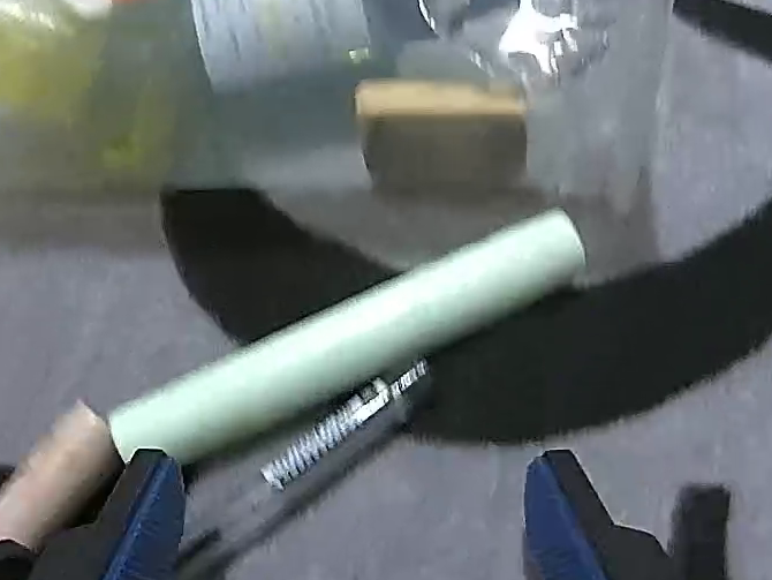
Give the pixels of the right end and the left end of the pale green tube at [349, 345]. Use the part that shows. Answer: [577, 232] and [118, 454]
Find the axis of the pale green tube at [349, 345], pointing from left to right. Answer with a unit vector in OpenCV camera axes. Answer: [0.89, -0.43, 0.14]
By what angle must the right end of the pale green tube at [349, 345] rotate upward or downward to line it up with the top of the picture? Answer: turn it 26° downward
